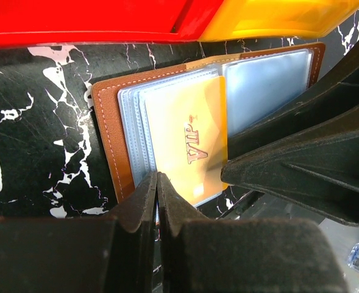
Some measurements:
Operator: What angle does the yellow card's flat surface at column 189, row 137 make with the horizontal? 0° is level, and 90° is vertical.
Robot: 7 degrees
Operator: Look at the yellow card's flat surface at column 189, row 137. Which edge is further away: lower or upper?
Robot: the lower edge
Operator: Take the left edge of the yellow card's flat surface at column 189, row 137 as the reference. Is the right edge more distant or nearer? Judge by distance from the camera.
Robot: more distant
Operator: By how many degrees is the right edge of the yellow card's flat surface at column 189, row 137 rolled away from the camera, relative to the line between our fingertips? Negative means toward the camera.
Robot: 26
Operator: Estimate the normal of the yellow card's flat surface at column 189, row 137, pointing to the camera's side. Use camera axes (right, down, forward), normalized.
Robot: [0.51, 0.34, -0.79]
